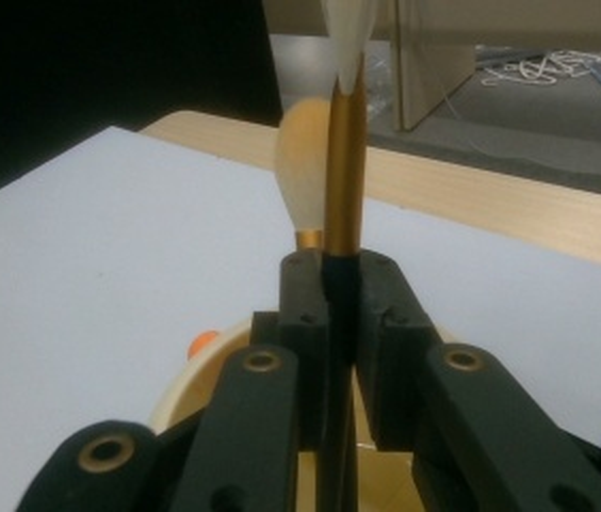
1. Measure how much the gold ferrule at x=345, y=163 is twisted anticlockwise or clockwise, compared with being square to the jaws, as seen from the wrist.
Clockwise by 2°
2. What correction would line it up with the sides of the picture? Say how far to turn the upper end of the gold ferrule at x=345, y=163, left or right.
Turn it left by 5°
